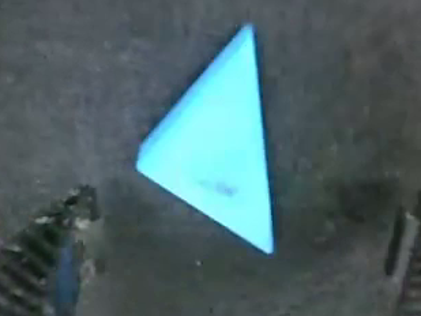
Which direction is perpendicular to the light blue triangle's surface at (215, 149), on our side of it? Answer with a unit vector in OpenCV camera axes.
(0.00, 0.49, -0.87)
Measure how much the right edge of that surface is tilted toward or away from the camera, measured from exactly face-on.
1° away
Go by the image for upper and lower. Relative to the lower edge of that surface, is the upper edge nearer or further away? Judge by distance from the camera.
nearer
